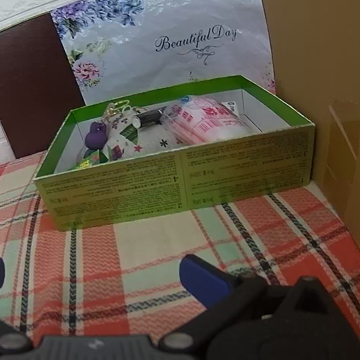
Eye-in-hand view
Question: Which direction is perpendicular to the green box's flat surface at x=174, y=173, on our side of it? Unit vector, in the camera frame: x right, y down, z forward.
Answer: x=0.15, y=0.55, z=-0.82

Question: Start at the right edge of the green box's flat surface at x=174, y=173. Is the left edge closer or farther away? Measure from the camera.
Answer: Closer

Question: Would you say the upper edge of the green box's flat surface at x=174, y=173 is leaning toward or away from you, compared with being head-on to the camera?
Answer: Toward

